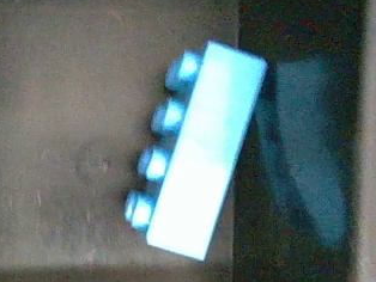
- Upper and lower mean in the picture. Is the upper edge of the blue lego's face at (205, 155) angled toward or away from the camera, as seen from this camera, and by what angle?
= 1 degree away
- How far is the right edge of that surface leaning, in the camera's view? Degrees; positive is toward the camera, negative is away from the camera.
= -11
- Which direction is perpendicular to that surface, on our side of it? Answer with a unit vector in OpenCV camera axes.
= [0.16, -0.04, -0.99]
